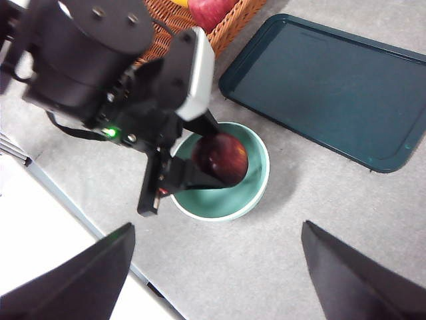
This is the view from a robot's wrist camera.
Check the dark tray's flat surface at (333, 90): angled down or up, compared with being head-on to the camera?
Up.

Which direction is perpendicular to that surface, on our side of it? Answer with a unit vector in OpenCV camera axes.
(-0.31, -0.41, -0.86)

